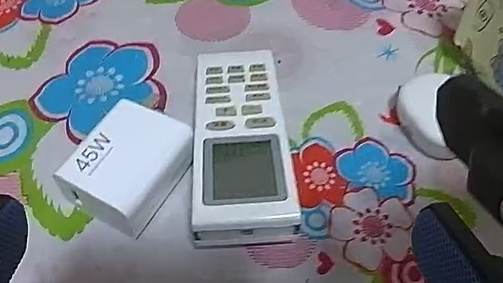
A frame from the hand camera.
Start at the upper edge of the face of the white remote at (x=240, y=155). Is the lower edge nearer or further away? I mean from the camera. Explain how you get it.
Normal (right, down, forward): [-0.02, -0.70, -0.72]
Result: Nearer
